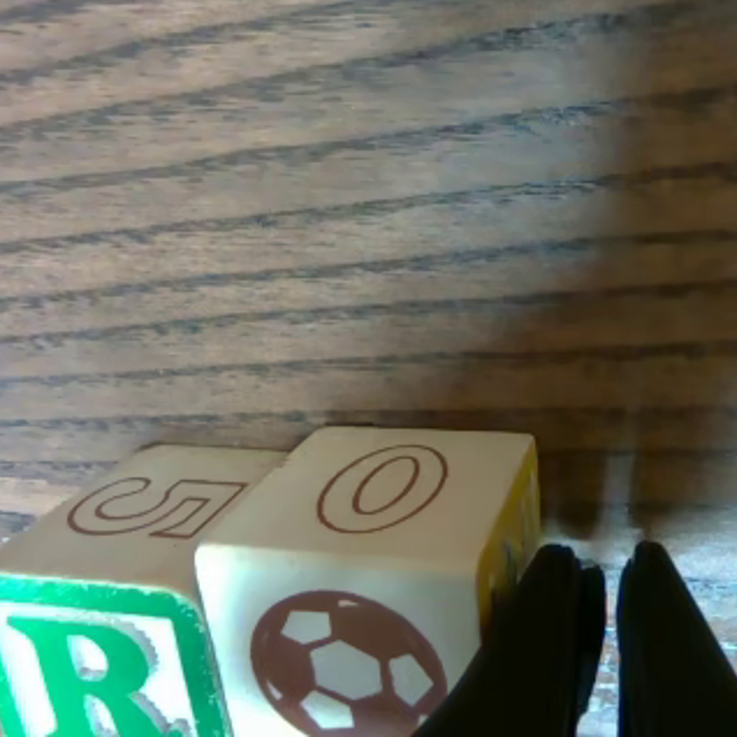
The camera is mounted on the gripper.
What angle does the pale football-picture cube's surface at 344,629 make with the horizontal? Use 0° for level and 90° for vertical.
5 degrees

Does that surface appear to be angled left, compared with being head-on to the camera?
yep

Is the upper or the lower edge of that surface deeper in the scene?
the lower edge

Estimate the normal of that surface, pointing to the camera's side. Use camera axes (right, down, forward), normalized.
[-0.38, 0.29, -0.88]

